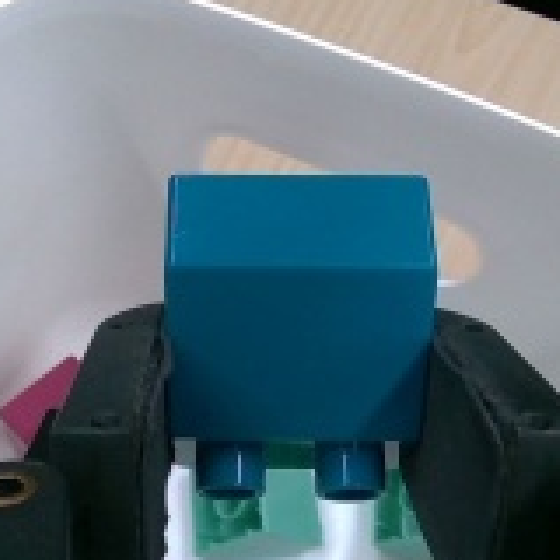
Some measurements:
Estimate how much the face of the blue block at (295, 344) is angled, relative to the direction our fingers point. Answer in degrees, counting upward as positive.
2
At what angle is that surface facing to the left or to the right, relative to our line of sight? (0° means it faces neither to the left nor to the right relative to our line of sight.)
right by 4°
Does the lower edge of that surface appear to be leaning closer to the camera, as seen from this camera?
no
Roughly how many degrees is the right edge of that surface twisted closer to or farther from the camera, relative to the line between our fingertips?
closer by 1°
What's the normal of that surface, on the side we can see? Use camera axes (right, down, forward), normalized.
x=0.05, y=0.23, z=-0.97
